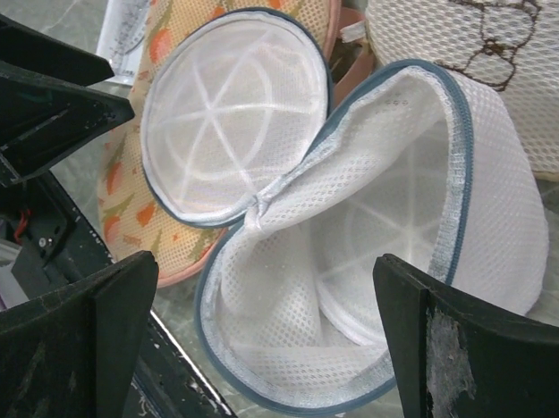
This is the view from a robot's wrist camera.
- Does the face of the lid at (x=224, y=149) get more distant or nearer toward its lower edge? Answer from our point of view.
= Nearer.
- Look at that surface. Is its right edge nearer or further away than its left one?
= Nearer.
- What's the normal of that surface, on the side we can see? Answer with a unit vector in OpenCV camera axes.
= x=-0.52, y=-0.07, z=-0.85
